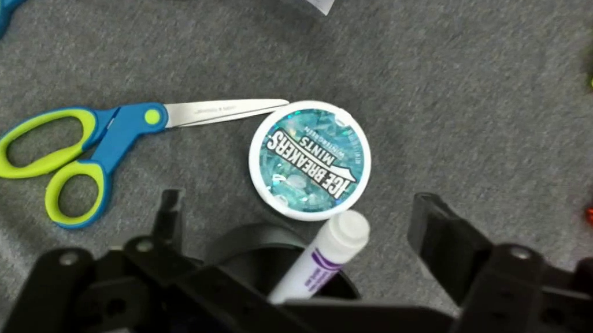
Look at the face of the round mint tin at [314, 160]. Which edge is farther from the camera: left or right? right
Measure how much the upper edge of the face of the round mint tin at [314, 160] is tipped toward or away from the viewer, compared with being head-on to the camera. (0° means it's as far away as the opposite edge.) 1° away
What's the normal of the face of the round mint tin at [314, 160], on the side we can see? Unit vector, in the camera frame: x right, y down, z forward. (0.13, 0.00, -0.99)
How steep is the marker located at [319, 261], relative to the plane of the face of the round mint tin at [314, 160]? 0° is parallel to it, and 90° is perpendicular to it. 45°
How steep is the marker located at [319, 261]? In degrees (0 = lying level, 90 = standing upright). 46°
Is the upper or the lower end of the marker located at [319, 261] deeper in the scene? lower
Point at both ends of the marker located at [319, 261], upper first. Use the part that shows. [363, 216] and [275, 307]
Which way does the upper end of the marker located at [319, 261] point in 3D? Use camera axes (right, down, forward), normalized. (0.41, -0.63, -0.66)
